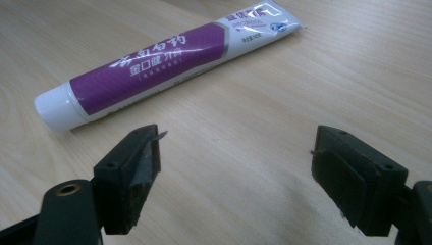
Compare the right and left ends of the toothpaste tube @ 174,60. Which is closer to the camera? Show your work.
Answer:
Ends: right 298,6; left 42,118
Axis, left to right (right, down, forward): x=0.85, y=-0.46, z=0.26
Result: left
